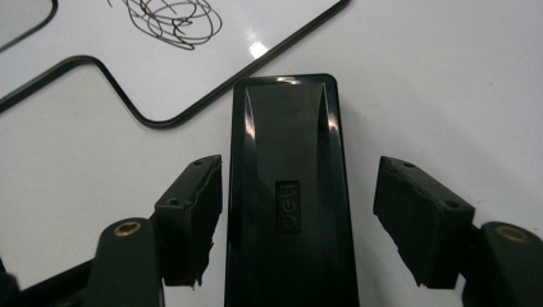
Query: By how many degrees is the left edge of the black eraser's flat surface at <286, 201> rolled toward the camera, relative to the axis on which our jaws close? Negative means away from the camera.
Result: -4
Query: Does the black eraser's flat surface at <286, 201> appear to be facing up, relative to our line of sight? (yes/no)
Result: yes
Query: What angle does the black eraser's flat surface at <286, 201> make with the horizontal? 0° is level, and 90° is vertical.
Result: 0°
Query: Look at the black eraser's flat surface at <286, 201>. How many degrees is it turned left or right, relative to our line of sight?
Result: left by 1°
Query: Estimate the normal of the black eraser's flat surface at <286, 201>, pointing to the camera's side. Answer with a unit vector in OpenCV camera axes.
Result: x=-0.07, y=-0.31, z=-0.95
